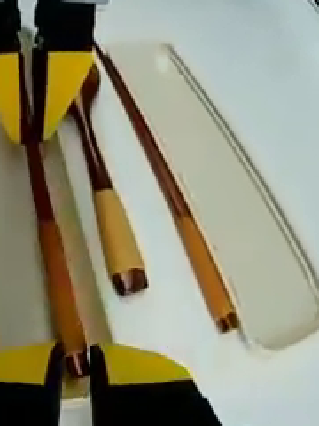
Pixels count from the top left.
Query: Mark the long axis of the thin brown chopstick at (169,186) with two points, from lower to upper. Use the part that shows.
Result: (230,331) and (99,45)
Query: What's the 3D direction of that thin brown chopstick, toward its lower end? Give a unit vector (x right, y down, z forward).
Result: x=0.34, y=0.81, z=-0.47
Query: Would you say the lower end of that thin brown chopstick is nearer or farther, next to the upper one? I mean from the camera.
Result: nearer
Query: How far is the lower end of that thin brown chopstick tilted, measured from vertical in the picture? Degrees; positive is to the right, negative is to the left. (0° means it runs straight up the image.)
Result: 25
